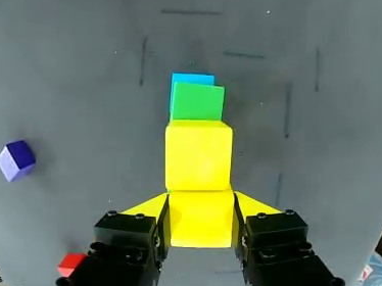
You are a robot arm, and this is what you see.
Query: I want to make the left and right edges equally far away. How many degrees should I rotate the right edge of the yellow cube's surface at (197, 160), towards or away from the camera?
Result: turn it 2° towards the camera
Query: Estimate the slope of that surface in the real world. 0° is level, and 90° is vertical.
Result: 4°
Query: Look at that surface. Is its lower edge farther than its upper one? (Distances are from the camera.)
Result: yes
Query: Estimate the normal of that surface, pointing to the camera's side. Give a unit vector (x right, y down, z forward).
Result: x=0.00, y=0.26, z=-0.97
